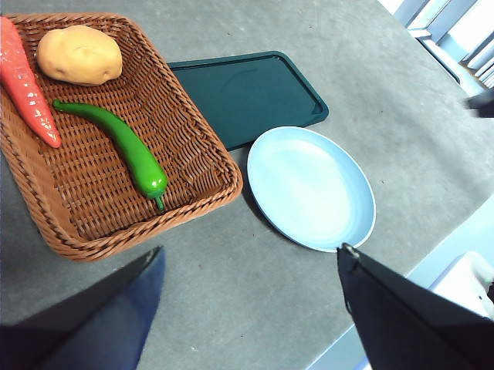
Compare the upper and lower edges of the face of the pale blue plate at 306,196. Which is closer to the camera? lower
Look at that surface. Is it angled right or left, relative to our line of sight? right
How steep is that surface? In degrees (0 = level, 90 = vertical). 0 deg
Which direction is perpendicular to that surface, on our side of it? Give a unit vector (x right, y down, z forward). x=0.38, y=-0.52, z=-0.77
